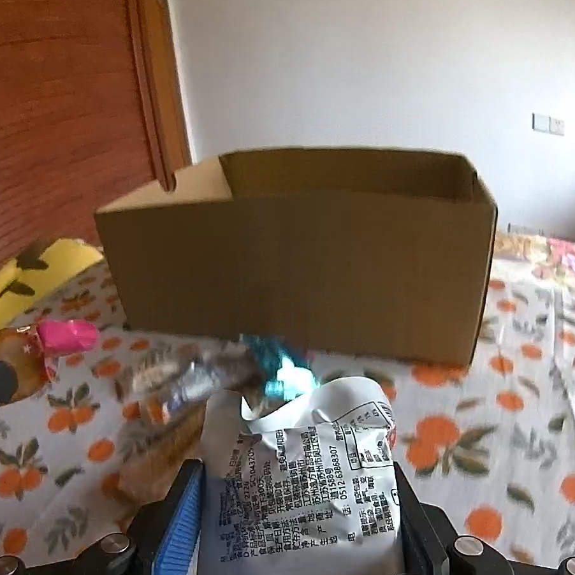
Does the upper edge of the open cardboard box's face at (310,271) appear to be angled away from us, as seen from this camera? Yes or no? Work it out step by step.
Normal (right, down, forward): (-0.31, 0.49, -0.81)
Result: No.
